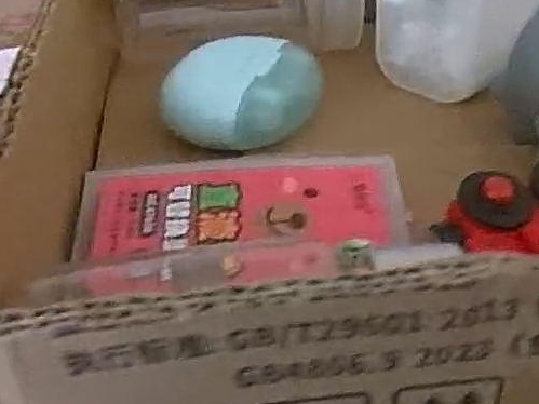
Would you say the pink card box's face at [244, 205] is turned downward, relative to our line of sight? no
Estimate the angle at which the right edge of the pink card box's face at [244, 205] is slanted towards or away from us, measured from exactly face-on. 5 degrees towards us
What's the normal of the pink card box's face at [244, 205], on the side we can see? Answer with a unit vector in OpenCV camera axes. [-0.03, -0.75, -0.66]
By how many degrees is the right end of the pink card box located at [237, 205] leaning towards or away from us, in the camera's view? 0 degrees
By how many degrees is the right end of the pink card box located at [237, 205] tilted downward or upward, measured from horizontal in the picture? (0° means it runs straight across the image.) 6 degrees upward
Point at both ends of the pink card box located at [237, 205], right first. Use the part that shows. [403, 193] and [71, 226]
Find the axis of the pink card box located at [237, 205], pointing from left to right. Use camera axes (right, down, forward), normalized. [1.00, -0.09, 0.05]
